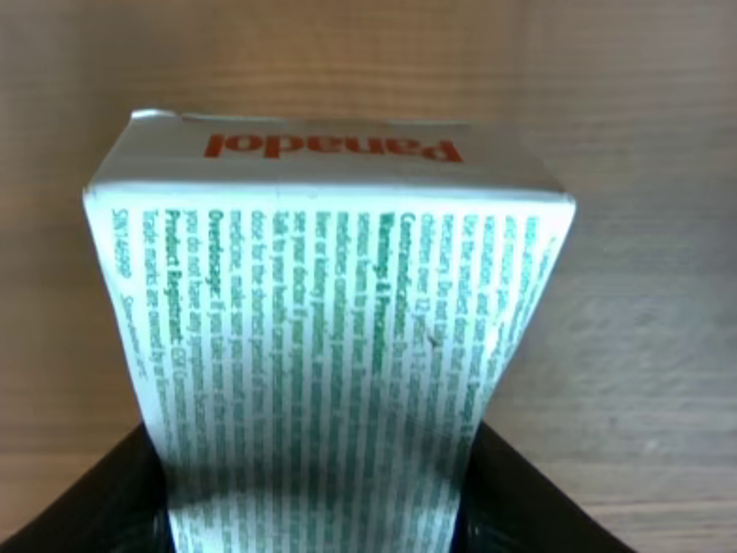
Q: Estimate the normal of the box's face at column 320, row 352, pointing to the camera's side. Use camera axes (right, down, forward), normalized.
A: [0.10, 0.55, -0.83]
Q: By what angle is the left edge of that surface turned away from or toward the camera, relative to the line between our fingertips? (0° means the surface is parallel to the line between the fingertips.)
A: 3° toward the camera.
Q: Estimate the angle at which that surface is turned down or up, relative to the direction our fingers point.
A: 3° down.
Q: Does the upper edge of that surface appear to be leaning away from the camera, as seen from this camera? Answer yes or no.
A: No.
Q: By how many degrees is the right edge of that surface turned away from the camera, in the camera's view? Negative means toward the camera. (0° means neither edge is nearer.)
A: 2
